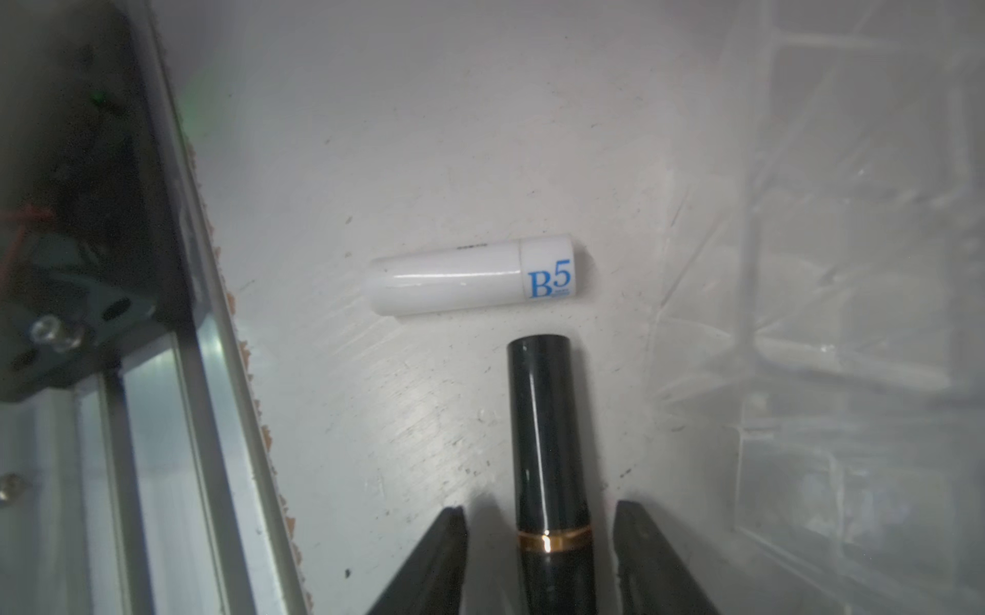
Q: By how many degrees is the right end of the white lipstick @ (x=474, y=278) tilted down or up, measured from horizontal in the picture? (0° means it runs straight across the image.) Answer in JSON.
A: {"direction": "up", "degrees": 8}
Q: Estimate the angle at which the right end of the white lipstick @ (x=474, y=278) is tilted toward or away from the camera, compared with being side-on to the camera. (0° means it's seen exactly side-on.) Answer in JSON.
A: {"direction": "toward", "degrees": 14}
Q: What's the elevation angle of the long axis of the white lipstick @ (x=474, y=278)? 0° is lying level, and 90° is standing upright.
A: 2°.
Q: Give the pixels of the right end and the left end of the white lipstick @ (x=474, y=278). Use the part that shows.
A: (x=576, y=264) and (x=365, y=293)
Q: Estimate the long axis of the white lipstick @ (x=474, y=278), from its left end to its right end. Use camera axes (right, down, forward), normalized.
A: [0.98, -0.12, -0.18]
